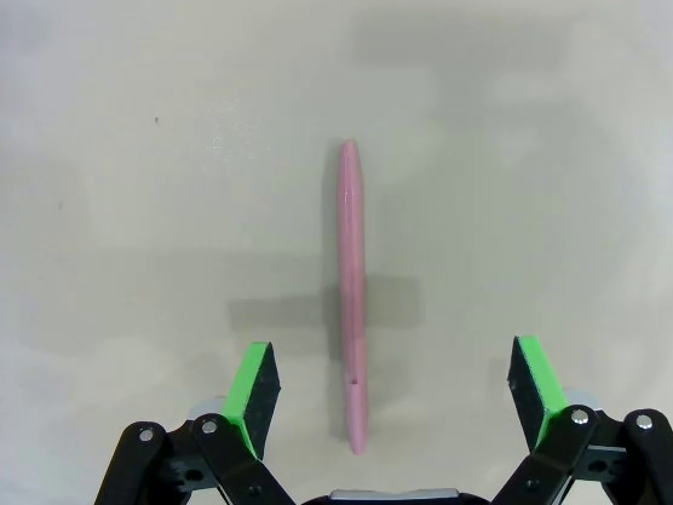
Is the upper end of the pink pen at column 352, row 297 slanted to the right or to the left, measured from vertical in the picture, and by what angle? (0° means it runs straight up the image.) Left by 2 degrees.
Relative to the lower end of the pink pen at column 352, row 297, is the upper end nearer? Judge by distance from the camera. Yes.
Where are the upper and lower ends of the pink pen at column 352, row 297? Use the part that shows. column 349, row 141 and column 358, row 453
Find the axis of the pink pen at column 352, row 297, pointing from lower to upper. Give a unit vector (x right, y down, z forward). (-0.03, -0.95, -0.32)
